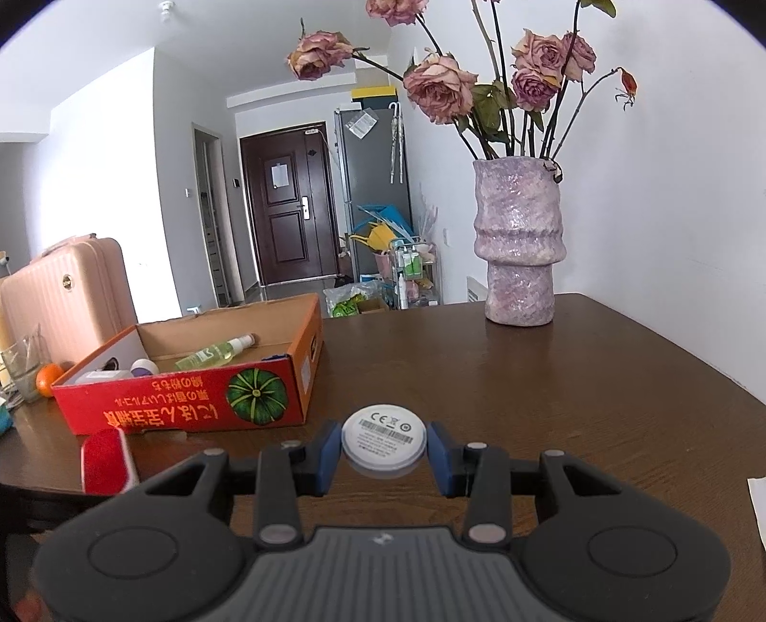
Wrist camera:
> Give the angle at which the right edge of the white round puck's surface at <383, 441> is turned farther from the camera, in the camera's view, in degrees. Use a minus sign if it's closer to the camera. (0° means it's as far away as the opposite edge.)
-5
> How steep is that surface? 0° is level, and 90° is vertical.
9 deg.
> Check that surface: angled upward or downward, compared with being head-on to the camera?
Up.
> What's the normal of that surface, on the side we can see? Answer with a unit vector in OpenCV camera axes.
(-0.06, -0.89, -0.45)
